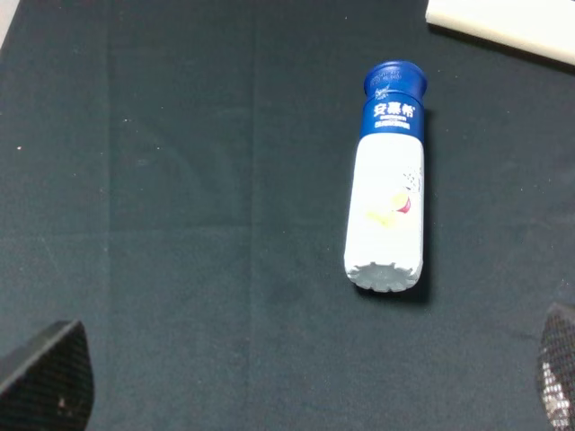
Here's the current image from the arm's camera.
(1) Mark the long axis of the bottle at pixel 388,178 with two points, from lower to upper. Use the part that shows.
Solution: 380,291 and 397,61
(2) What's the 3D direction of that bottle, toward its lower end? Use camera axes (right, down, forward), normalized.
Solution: (-0.16, 0.84, -0.52)
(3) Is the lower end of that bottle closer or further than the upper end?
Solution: Closer.
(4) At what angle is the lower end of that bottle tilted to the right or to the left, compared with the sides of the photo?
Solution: Left by 4°.
